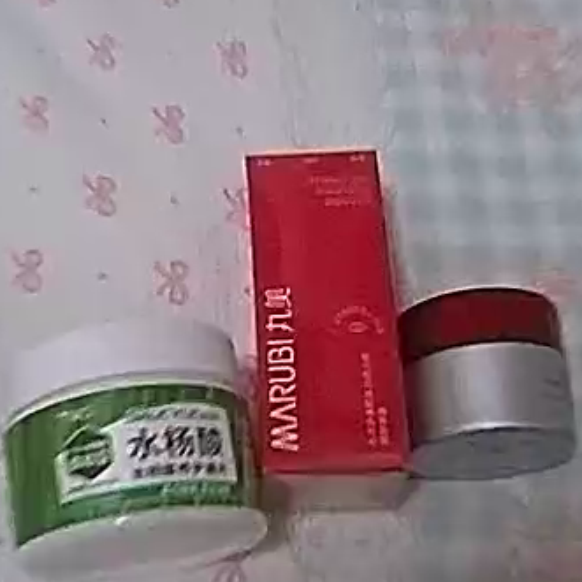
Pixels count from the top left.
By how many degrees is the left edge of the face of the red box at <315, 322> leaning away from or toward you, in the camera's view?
3 degrees toward
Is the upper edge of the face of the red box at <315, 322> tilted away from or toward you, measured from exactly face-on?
away
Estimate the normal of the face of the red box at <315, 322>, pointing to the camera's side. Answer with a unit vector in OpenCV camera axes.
x=0.03, y=-0.44, z=-0.90
